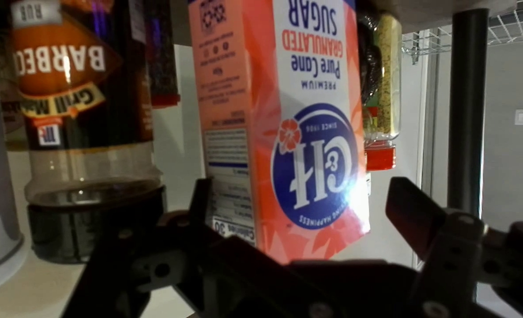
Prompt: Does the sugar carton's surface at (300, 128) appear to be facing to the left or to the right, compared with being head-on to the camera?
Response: right

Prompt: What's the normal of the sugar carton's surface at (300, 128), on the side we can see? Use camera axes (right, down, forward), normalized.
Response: x=0.68, y=0.01, z=-0.74

